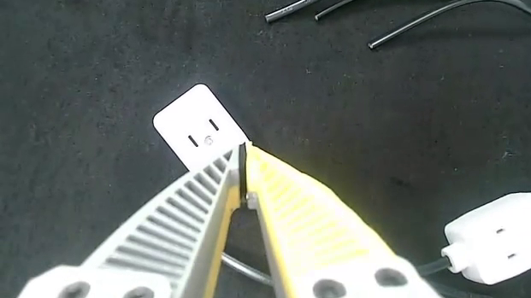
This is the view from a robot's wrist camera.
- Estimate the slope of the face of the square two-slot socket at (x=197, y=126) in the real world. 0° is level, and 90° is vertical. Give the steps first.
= Normal (right, down, forward): [0.05, -0.18, -0.98]
Up: [0.13, -0.17, -0.98]
Result: 5 degrees
